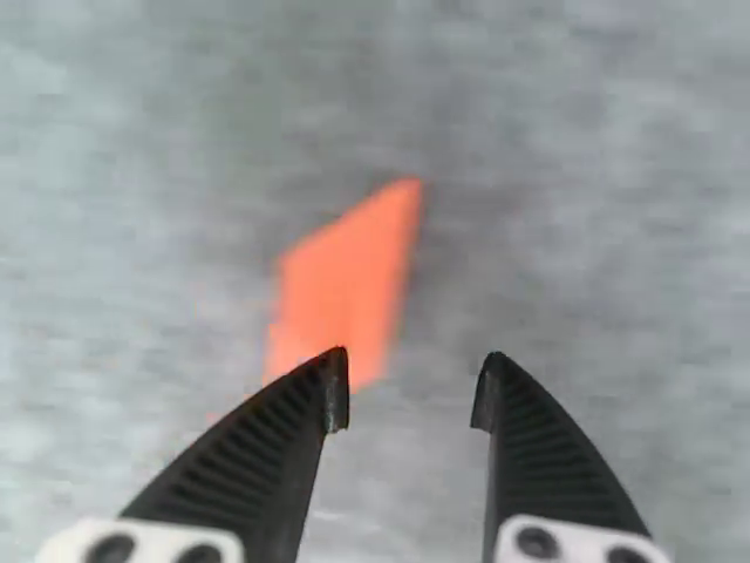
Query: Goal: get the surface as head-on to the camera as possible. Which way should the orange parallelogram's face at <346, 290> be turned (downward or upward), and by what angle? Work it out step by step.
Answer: Normal (right, down, forward): (-0.19, 0.34, -0.92)
Result: Turn it 22 degrees up.
